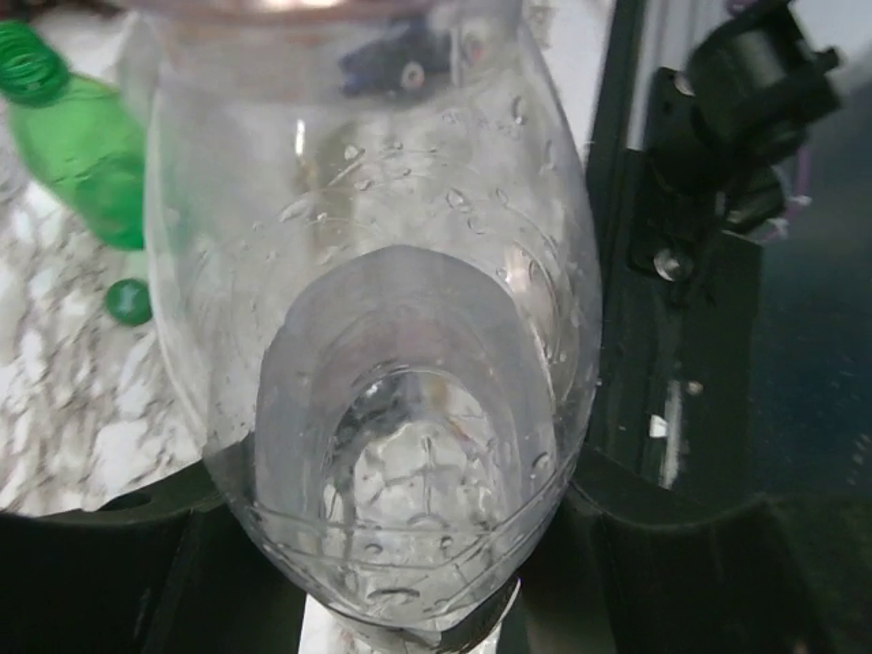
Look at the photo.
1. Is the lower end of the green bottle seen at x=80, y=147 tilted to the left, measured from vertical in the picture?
no
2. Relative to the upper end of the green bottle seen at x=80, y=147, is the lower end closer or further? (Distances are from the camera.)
further
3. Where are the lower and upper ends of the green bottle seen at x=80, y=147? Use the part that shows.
x=134, y=251 and x=11, y=19
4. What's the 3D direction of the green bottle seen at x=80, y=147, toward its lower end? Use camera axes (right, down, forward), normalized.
(-0.17, 0.49, 0.85)
